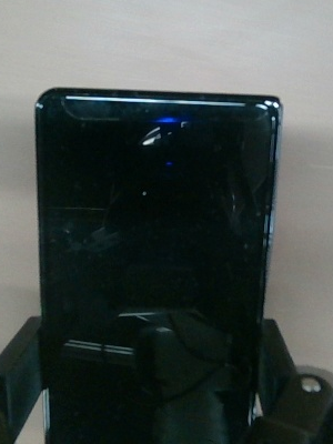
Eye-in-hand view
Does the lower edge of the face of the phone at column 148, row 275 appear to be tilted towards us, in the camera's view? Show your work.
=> Normal (right, down, forward): [-0.04, 0.30, -0.95]
Result: no
